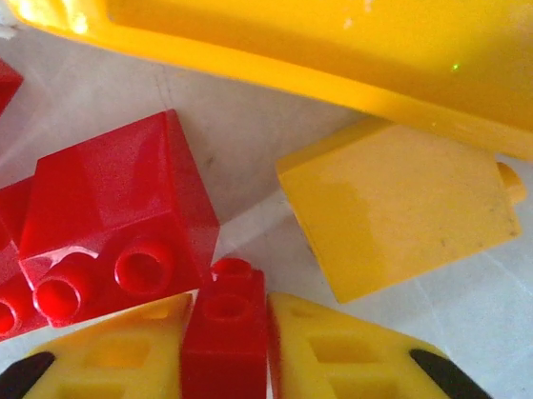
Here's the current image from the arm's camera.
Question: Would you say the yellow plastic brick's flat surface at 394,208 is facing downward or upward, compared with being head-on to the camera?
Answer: Down.

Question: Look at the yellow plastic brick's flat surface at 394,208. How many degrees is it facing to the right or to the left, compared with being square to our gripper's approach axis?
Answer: 4 deg left.

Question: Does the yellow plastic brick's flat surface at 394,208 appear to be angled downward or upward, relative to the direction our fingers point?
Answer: Up.

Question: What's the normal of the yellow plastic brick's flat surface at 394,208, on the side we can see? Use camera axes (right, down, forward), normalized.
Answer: x=0.04, y=0.28, z=-0.96

